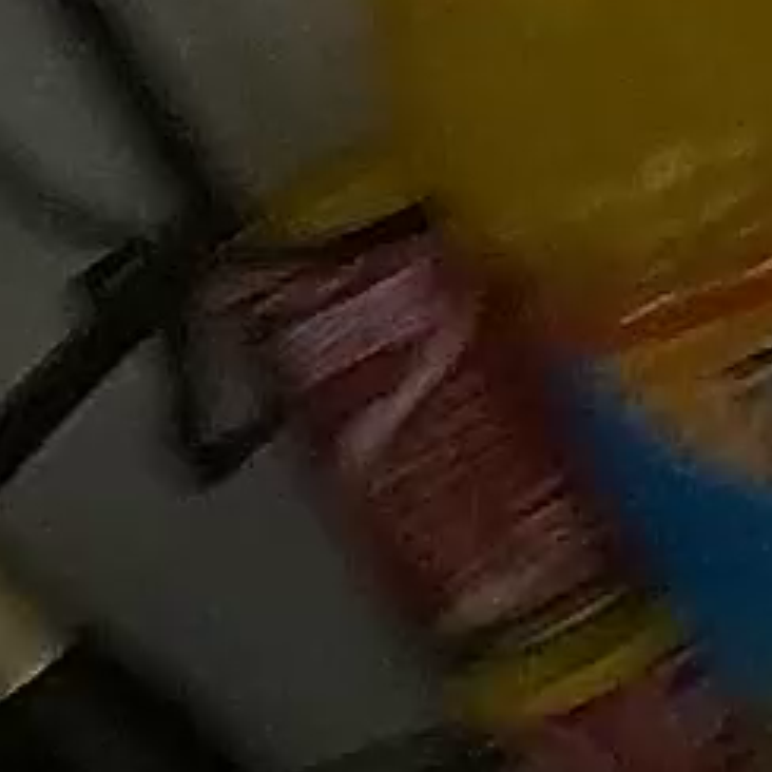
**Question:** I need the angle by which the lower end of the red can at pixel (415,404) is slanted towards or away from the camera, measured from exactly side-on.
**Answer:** 16 degrees away

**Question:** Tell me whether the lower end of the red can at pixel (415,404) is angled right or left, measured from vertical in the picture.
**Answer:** right

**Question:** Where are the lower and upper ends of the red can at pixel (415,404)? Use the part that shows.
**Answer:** (524,634) and (310,174)

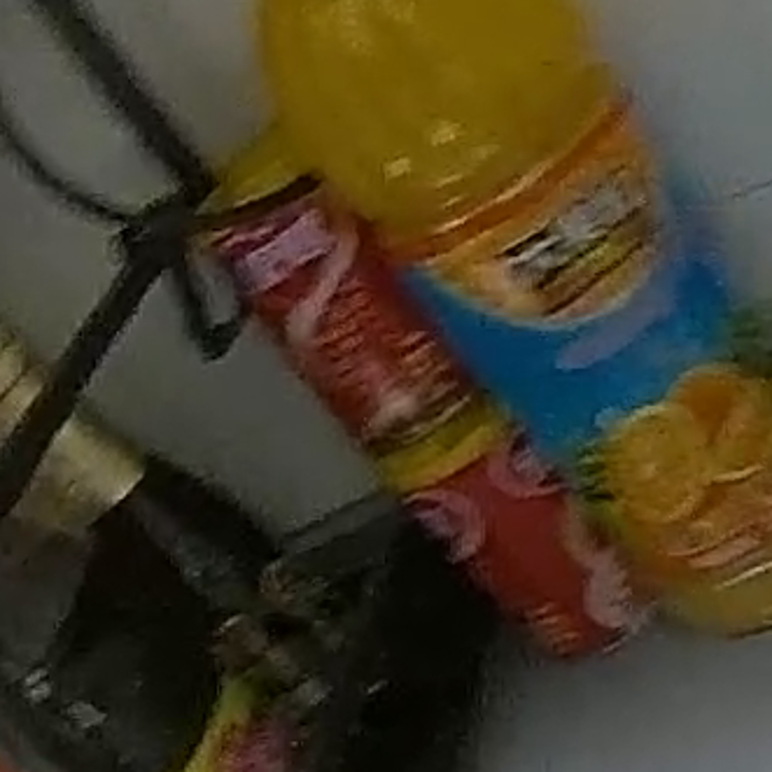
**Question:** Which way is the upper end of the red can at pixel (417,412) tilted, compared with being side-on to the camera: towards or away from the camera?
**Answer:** towards

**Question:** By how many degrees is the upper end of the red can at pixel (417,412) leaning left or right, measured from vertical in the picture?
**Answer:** 38 degrees left

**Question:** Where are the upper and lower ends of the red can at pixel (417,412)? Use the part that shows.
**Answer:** (233,168) and (609,652)

